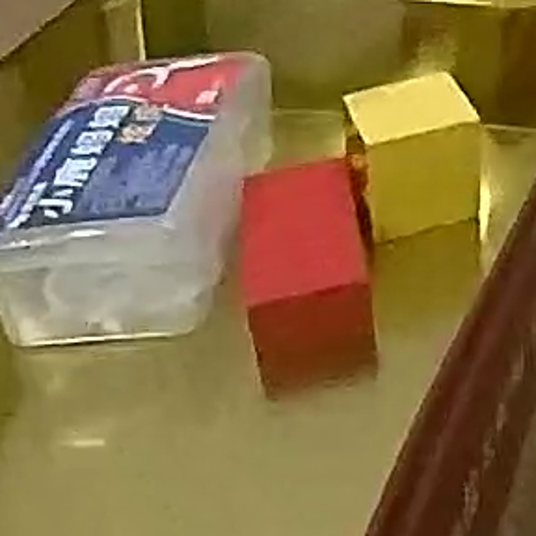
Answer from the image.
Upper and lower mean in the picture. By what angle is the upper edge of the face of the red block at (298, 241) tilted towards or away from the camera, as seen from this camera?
51 degrees away from the camera

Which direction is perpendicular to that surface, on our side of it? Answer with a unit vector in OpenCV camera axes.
(-0.17, -0.76, -0.63)

